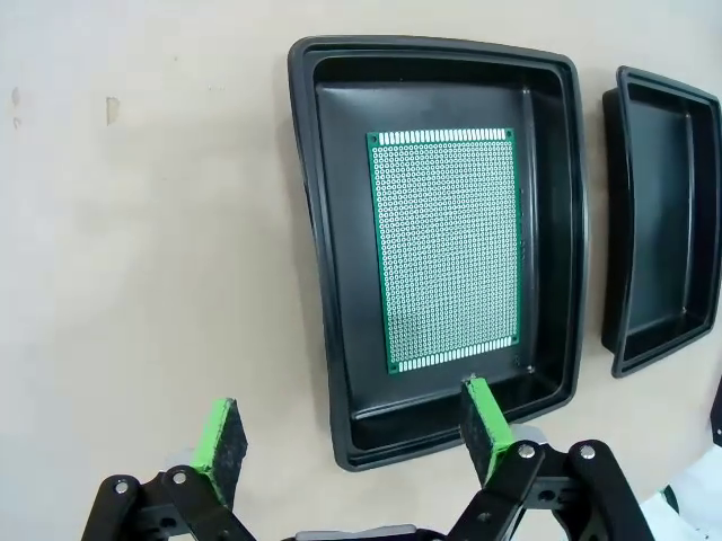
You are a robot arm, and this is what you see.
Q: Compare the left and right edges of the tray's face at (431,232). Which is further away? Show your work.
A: Normal (right, down, forward): [0.25, 0.19, -0.95]
Result: The right edge.
